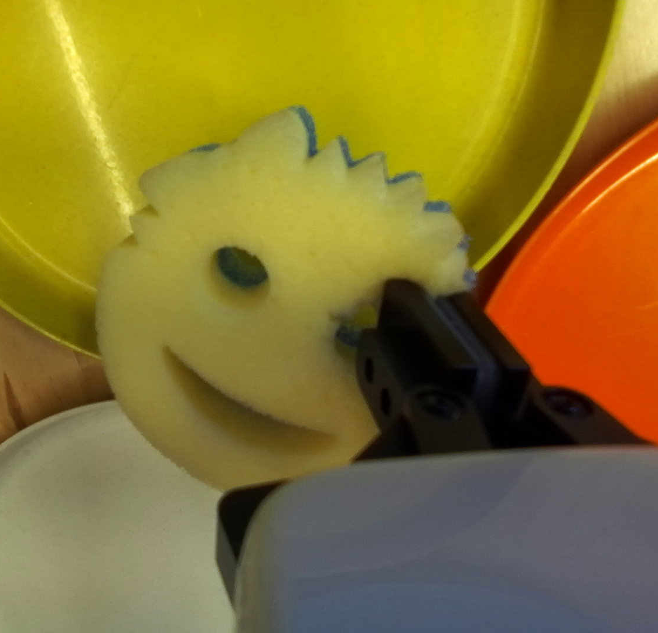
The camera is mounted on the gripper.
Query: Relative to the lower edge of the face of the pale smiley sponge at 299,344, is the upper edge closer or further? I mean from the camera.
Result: Closer
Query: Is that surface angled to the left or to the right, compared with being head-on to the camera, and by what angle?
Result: Left by 6°
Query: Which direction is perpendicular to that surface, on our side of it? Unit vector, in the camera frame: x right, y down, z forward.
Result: x=-0.05, y=0.35, z=-0.94
